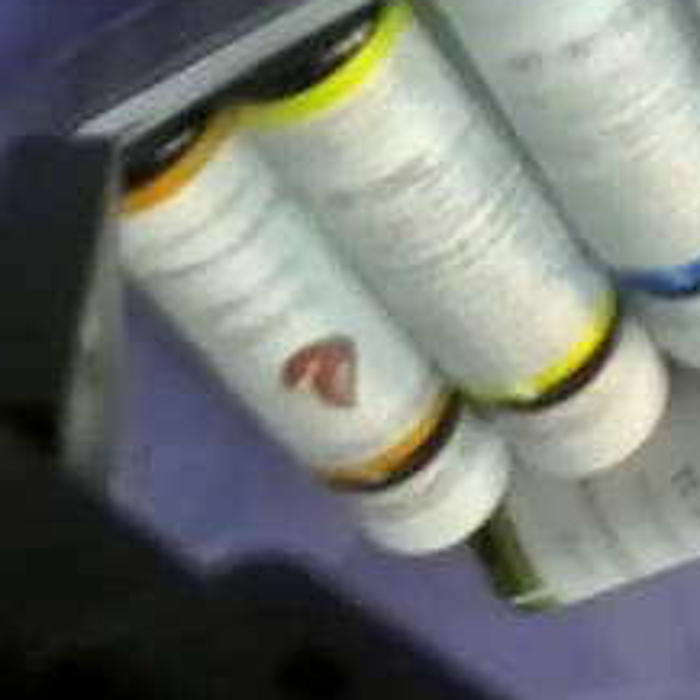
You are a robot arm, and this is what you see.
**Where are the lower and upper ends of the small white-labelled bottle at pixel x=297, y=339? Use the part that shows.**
x=469, y=537 and x=130, y=146

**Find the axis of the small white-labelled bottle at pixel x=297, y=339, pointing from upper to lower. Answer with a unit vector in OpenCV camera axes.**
(0.47, 0.55, 0.69)

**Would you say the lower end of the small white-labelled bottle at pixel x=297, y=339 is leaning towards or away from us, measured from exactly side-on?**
away

